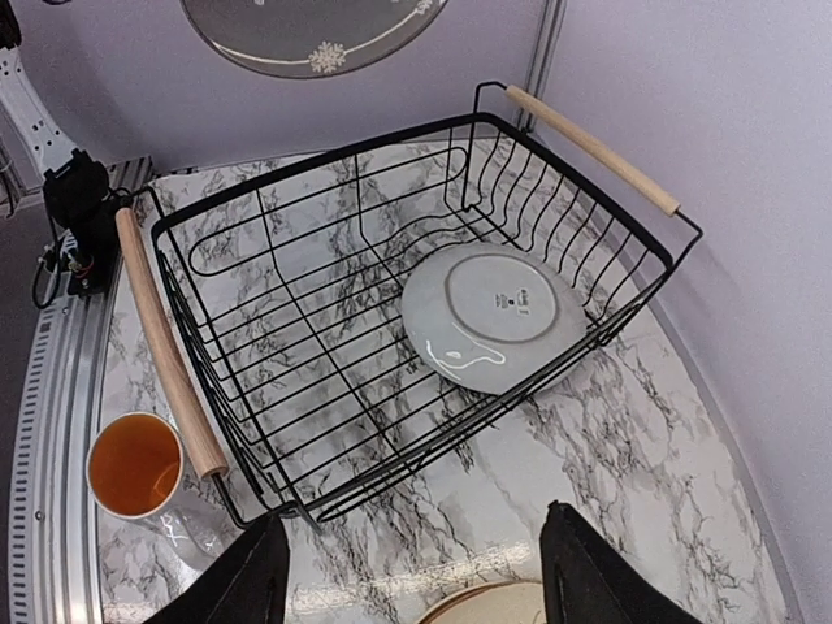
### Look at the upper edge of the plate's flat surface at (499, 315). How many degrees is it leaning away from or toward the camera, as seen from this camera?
39° away from the camera.

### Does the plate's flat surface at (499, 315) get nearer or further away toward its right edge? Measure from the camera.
Further away.

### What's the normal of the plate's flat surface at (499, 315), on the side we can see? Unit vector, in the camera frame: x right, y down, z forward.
(0.08, -0.62, -0.78)

